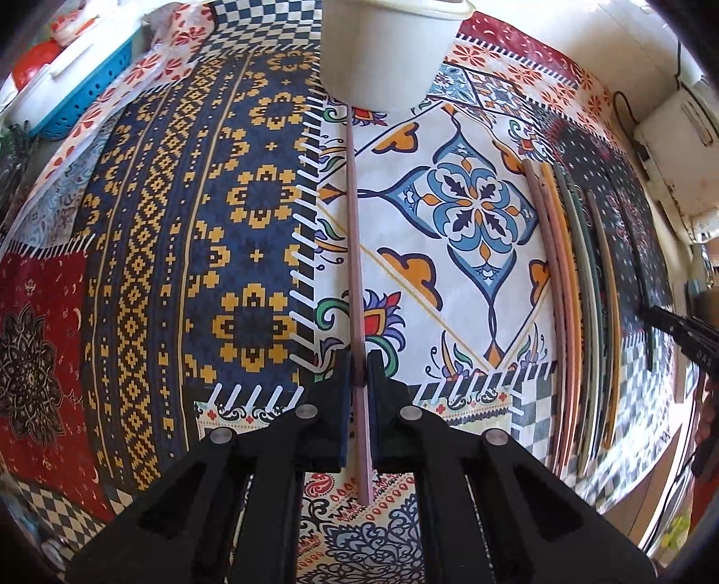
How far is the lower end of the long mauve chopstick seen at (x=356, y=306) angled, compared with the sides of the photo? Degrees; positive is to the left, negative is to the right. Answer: -2
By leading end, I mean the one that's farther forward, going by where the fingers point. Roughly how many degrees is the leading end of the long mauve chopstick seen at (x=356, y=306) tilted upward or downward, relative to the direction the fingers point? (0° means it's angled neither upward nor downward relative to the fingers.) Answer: up by 61 deg
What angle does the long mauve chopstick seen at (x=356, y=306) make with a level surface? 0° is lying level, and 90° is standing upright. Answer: 2 deg
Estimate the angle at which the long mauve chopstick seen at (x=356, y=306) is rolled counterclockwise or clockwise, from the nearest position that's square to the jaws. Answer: CCW by 3 deg
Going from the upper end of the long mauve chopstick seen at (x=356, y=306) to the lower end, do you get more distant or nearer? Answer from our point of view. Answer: nearer
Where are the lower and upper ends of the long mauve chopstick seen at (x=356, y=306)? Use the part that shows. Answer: (x=365, y=505) and (x=348, y=105)
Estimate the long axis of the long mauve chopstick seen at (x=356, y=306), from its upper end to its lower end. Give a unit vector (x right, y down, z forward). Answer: x=0.04, y=0.97, z=-0.23
